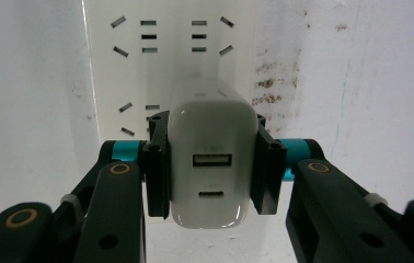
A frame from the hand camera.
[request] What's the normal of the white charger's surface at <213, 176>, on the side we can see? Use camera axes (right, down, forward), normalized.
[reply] [0.14, 0.31, -0.94]
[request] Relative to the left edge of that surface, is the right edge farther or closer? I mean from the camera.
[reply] farther
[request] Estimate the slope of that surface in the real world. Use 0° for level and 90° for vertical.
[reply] 5°
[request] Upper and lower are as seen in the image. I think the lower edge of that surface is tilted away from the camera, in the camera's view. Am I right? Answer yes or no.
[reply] yes
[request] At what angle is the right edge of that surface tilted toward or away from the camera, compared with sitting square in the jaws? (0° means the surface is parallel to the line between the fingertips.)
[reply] away by 2°
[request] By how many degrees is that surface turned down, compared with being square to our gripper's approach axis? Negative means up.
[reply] 0
